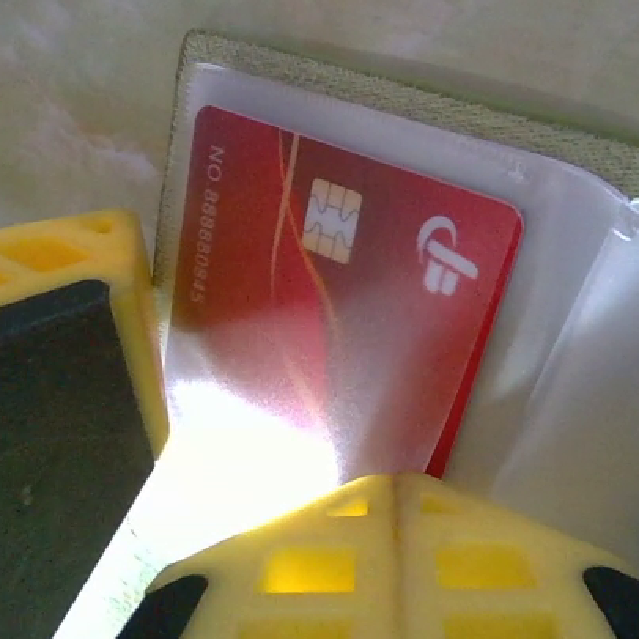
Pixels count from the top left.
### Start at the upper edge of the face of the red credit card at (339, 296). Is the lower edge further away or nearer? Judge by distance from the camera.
Further away.

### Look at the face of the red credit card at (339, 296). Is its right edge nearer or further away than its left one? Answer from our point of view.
Nearer.

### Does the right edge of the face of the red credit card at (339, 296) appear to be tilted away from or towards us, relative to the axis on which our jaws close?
Towards.

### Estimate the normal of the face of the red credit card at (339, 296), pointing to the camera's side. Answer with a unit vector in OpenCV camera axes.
[-0.53, 0.23, -0.81]

